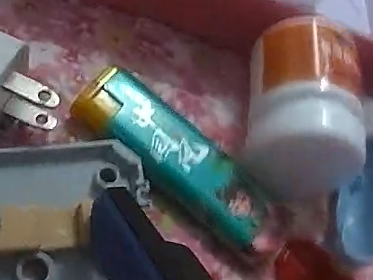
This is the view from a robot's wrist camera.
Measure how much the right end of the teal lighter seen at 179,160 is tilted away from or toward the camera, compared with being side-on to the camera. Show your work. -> Ends: right 265,240; left 89,81
Axis, left to right (right, down, forward): [0.76, 0.65, 0.01]
Result: 2° away from the camera
